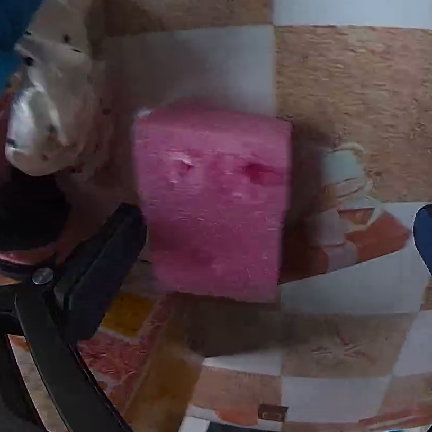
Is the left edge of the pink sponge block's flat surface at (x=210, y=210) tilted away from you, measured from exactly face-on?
Yes.

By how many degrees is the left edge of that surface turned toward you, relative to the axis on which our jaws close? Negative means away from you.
-2

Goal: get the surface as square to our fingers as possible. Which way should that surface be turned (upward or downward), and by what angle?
Turn it 2 degrees up.

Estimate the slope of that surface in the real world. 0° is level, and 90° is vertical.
6 degrees.

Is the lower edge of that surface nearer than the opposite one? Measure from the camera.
No.

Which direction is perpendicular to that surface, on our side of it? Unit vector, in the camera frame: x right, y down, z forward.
(-0.20, 0.56, -0.80)

